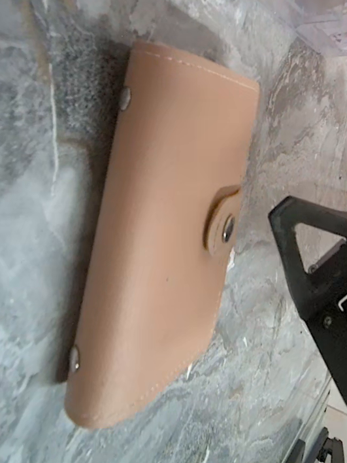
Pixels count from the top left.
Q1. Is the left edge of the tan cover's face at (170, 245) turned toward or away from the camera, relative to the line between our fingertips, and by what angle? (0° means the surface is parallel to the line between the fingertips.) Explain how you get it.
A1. Normal (right, down, forward): [0.79, 0.33, -0.52]
Line between the fingertips: [1.00, 0.00, -0.06]
Result: 55 degrees toward

